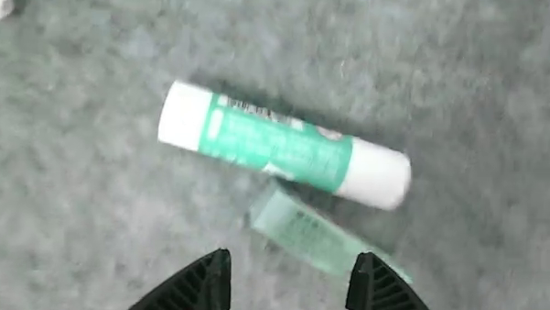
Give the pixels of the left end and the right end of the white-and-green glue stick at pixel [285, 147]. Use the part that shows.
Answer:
[163, 107] and [408, 186]
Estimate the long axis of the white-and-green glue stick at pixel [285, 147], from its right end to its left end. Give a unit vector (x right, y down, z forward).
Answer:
[-0.93, -0.30, -0.20]
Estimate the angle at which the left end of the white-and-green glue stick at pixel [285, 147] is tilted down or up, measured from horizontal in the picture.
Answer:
up by 18°
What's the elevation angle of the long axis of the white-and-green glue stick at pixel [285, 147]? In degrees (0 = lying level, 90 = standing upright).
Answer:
4°
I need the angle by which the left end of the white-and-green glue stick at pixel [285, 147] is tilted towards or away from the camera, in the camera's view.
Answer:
towards by 14°
